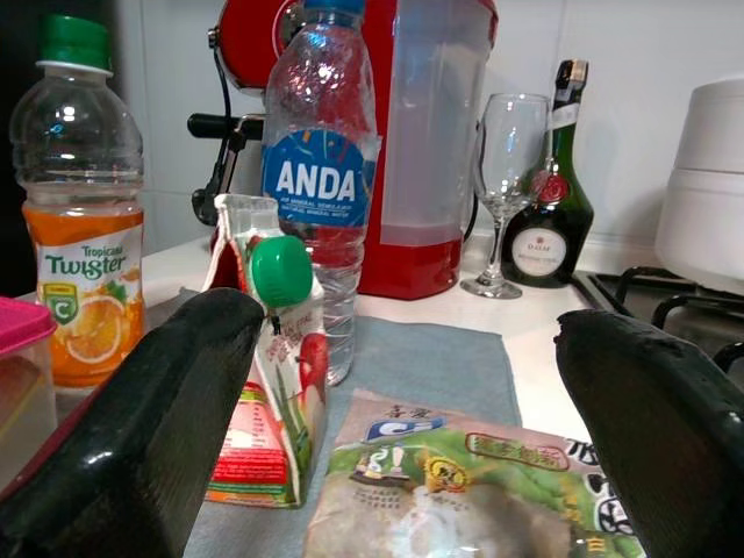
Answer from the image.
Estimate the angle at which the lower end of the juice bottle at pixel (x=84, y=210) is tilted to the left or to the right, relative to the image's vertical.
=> 7 degrees right.
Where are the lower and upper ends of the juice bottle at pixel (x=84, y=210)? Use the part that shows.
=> (x=104, y=383) and (x=61, y=15)
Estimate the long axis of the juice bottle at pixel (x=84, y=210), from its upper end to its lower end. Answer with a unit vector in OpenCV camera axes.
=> [0.01, 0.98, 0.18]
